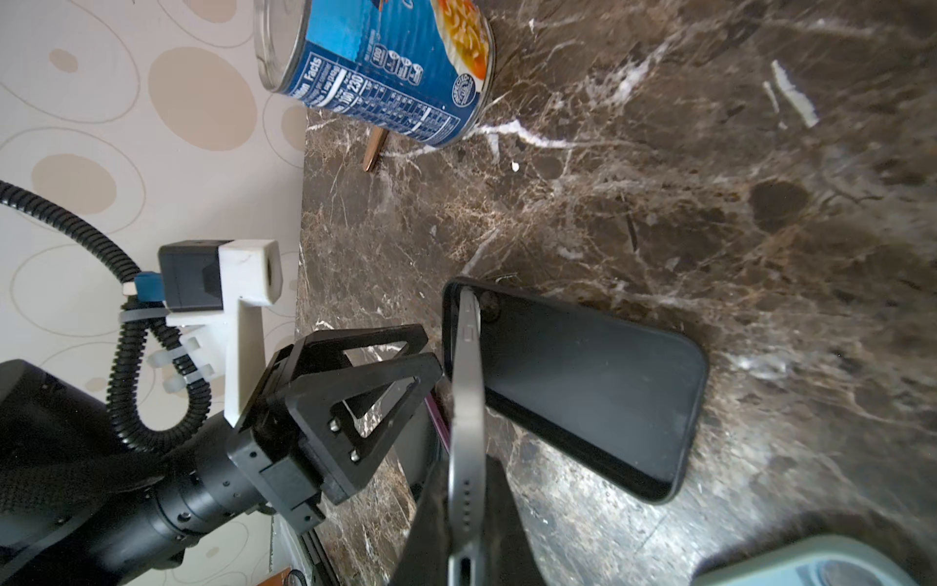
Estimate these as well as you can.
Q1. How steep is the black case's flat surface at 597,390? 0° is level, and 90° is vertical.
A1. 1°

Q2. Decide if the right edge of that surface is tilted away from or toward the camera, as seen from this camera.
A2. Toward the camera

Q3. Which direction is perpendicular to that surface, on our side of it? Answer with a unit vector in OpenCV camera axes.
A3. x=-0.70, y=0.03, z=-0.71

